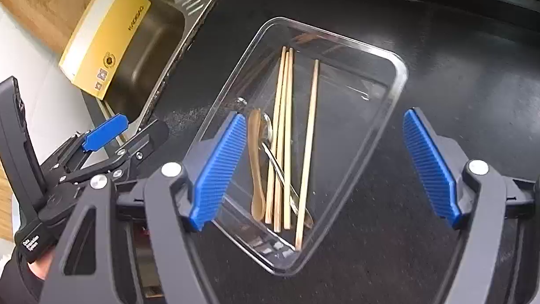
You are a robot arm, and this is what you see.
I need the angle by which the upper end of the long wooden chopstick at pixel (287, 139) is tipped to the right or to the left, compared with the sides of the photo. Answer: To the right by 1 deg
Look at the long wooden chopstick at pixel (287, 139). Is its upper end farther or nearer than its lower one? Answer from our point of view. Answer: Farther
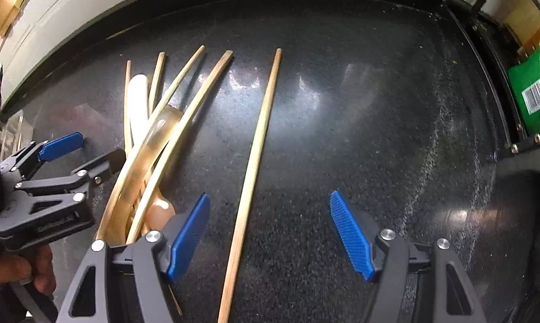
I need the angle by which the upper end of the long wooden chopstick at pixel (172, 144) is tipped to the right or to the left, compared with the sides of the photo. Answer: To the right by 28 deg
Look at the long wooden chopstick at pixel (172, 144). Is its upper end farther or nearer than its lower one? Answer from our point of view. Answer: Farther
